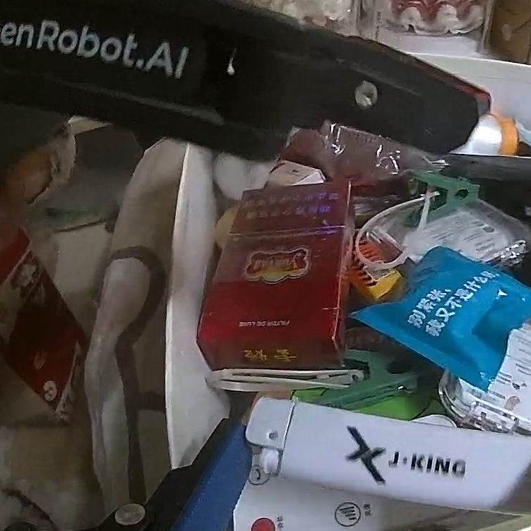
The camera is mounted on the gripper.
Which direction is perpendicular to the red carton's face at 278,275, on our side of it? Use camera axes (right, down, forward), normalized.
x=-0.28, y=-0.64, z=-0.72
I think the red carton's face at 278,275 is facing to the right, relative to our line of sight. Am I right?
no
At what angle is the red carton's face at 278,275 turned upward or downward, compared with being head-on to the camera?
40° up
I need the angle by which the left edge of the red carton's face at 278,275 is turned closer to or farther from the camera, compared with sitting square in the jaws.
3° farther
